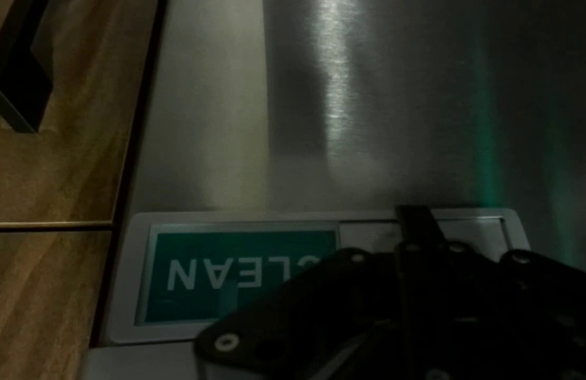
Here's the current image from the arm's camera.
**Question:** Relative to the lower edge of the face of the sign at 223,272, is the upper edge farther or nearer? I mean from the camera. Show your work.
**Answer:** Normal (right, down, forward): (0.06, -0.46, -0.89)
Result: Farther

